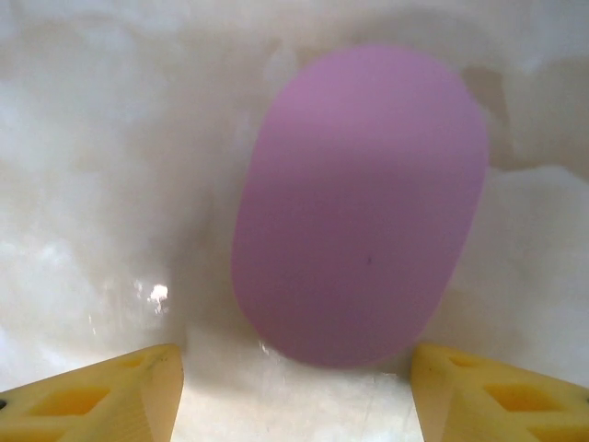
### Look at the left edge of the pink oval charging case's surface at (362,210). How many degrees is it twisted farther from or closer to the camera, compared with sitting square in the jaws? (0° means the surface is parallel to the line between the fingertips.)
6 degrees farther from the camera

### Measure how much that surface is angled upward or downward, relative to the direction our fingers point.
14 degrees upward

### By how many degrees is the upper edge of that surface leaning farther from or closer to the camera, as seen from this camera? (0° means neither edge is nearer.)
10 degrees closer to the camera

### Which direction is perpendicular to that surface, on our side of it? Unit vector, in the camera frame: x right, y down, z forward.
x=-0.09, y=0.20, z=-0.98

